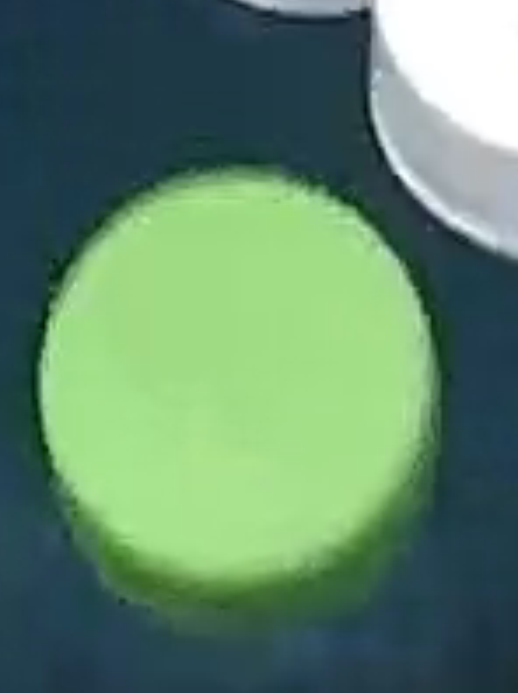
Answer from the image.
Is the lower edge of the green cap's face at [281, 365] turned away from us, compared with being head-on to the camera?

nope

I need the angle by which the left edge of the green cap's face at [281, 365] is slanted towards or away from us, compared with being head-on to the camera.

8° away

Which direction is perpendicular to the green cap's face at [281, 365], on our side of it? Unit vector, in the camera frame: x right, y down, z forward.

x=-0.15, y=-0.36, z=-0.92

